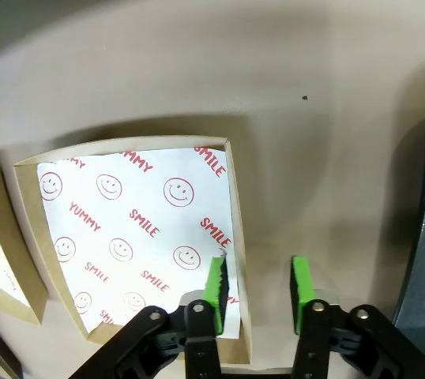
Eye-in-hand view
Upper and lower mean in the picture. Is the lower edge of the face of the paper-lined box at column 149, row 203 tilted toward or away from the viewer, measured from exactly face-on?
away

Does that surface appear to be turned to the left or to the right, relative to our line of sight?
left

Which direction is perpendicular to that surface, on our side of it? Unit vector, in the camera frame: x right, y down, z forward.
(-0.19, 0.38, -0.90)

